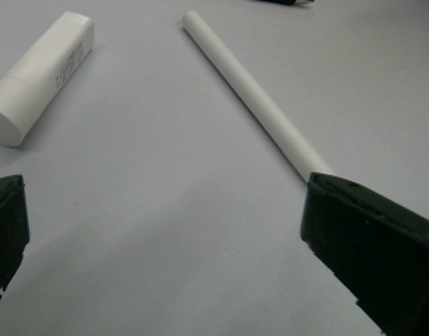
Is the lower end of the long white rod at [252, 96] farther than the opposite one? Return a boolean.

False

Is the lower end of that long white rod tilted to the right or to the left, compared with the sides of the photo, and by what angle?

To the right by 40°

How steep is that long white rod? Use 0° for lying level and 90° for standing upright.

0°

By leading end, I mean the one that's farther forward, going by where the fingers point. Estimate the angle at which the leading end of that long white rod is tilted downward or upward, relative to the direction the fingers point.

Upward by 42°

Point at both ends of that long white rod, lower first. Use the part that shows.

[322, 180] and [184, 15]

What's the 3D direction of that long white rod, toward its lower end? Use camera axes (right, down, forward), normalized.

(0.49, 0.79, -0.36)

